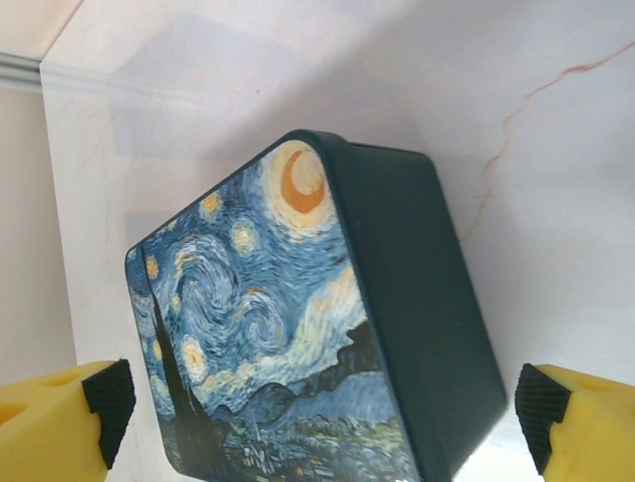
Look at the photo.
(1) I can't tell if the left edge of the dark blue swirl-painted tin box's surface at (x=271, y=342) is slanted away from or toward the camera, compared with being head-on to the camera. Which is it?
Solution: Away.
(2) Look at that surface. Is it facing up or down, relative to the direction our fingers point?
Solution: Up.
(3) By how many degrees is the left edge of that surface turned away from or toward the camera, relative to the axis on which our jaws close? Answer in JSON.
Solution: {"direction": "away", "degrees": 42}
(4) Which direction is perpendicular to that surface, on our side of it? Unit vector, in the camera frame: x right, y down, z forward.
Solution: x=-0.68, y=0.12, z=-0.73
